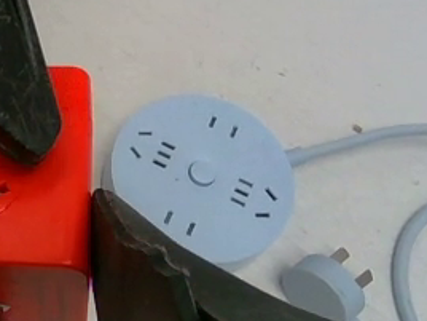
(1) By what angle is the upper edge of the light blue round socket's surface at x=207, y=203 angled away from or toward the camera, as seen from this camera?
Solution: Away by 23°
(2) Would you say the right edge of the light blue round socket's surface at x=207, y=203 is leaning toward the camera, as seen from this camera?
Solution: No
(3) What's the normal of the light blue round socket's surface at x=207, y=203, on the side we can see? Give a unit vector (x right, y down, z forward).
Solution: (0.30, -0.43, -0.85)
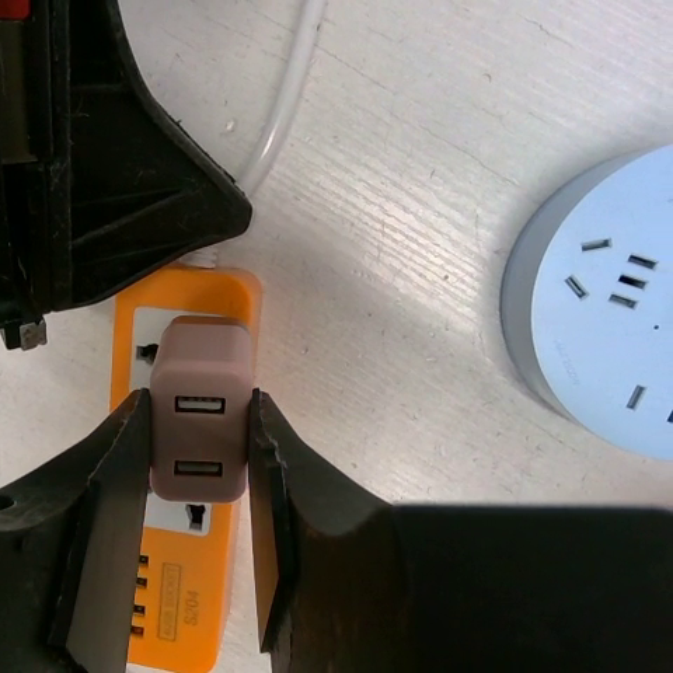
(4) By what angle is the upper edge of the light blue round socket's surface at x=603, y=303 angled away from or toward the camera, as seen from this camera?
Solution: Toward by 7°
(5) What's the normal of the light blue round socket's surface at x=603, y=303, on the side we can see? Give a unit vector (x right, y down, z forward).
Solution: (0.02, 0.15, -0.99)
